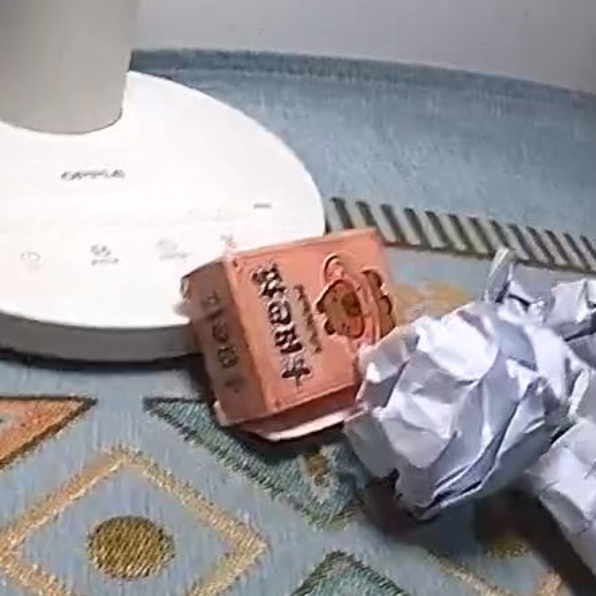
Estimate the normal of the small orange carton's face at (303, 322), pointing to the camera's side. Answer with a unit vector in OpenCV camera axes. [0.61, -0.22, -0.76]
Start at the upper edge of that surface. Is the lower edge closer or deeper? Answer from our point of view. Closer
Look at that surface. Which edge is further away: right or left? Right
